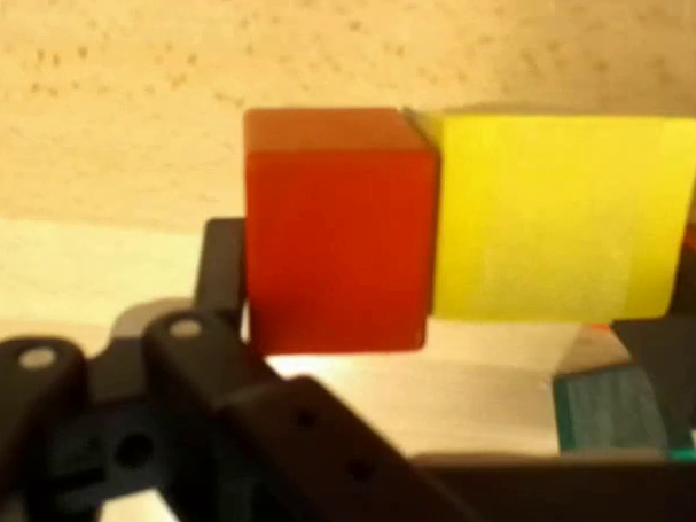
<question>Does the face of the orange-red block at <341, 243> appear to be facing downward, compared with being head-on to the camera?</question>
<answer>Yes.</answer>
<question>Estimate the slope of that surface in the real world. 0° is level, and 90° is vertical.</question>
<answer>15°.</answer>
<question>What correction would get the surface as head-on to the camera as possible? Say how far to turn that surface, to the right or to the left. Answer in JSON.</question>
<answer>{"turn": "left", "degrees": 4}</answer>
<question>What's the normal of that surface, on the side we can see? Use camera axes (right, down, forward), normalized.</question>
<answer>x=0.07, y=0.39, z=-0.92</answer>
